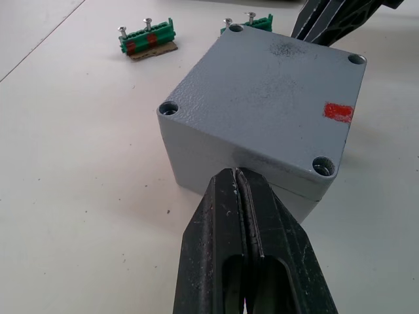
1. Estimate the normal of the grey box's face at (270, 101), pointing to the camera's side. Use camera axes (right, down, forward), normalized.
x=0.00, y=-0.57, z=-0.82
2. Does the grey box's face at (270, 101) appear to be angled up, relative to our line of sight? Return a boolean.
True
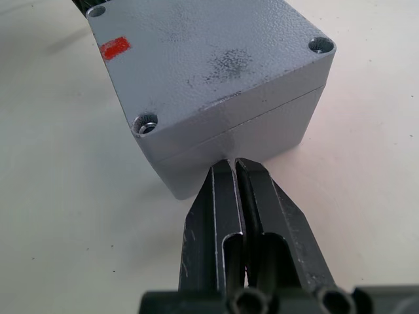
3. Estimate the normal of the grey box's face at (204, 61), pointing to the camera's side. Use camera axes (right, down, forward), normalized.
x=-0.12, y=-0.49, z=-0.86
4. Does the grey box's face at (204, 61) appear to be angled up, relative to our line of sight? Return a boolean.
True
